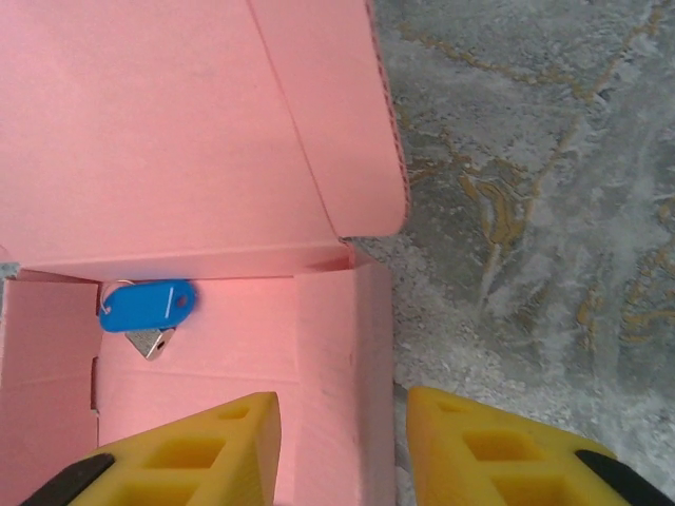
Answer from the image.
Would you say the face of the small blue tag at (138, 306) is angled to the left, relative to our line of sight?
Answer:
Yes.
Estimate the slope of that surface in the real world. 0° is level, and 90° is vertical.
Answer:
9 deg.
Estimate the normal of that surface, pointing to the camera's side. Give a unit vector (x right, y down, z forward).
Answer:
(-0.29, -0.21, -0.94)
